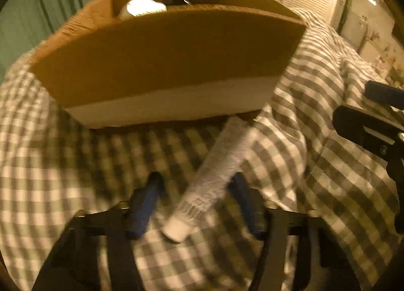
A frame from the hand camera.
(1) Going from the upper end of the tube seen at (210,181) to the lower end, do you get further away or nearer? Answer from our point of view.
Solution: nearer
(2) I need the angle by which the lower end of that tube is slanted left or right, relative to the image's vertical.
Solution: left by 32 degrees
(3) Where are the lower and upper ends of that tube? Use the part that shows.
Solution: (170,239) and (245,120)
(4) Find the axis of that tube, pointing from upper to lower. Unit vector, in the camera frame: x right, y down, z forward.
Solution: [-0.53, 0.79, -0.32]
